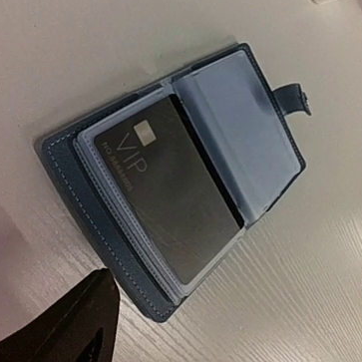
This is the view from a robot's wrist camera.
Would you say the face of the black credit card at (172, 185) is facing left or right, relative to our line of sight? right
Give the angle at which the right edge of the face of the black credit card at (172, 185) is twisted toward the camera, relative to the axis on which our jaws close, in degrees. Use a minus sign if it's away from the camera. -44
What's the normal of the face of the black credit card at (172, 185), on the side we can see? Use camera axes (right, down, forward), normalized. (0.55, -0.08, -0.83)
